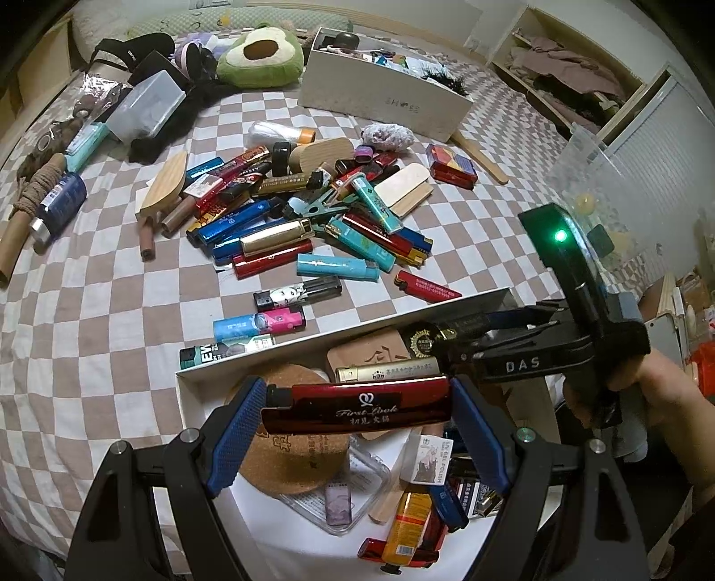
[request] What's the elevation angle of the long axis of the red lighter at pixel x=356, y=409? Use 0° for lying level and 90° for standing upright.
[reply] 14°
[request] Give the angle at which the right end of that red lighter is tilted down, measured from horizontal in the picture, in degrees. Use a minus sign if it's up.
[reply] -4
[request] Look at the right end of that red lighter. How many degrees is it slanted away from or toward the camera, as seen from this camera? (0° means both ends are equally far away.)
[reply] 0°
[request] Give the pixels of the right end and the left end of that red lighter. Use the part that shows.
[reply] x=451, y=399 and x=261, y=411
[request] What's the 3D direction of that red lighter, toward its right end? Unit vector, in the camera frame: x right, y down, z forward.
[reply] [1.00, -0.06, 0.03]
